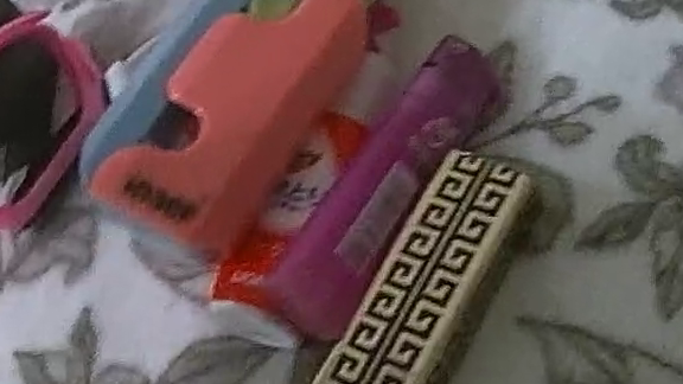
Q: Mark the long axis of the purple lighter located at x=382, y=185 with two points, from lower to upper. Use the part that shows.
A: x=288, y=324 and x=480, y=51
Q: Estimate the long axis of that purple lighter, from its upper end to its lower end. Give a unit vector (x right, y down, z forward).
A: [-0.51, 0.71, -0.48]
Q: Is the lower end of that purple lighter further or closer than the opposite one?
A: Closer
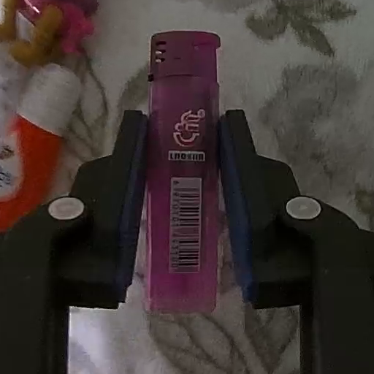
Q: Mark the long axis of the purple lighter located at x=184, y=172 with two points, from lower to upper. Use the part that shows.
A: x=184, y=312 and x=184, y=31
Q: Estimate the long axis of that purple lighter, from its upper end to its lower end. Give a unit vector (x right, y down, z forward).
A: [0.00, 1.00, -0.02]
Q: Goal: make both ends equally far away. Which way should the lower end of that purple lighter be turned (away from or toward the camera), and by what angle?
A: Turn it 4° away from the camera
